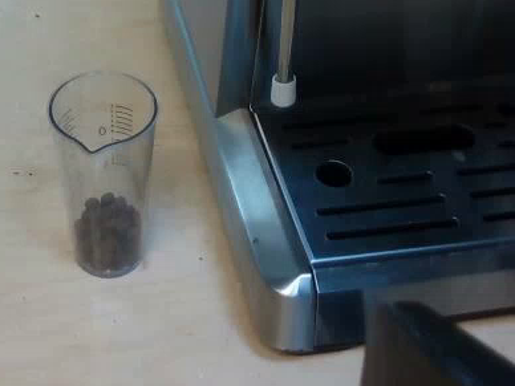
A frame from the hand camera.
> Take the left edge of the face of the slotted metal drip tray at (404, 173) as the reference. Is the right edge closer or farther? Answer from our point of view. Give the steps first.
Normal (right, down, forward): x=0.13, y=-0.66, z=-0.74
Result: Farther
